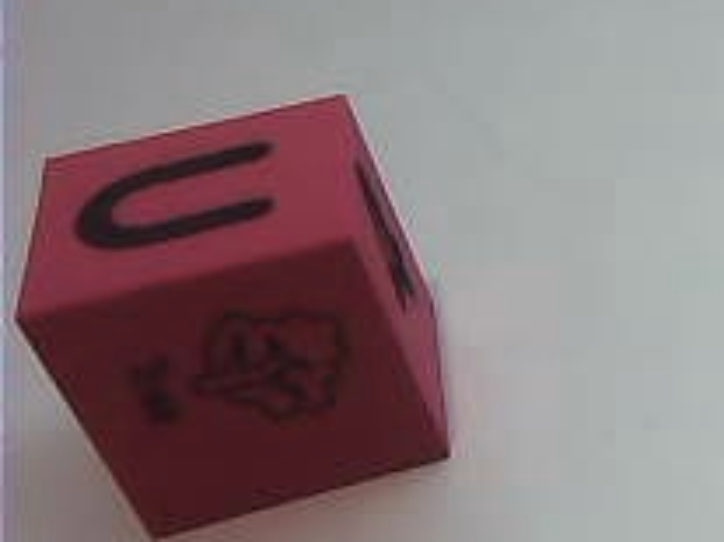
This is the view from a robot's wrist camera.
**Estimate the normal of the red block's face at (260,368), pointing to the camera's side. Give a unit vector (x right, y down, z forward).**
x=0.01, y=0.54, z=-0.84

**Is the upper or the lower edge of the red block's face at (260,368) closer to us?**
Upper

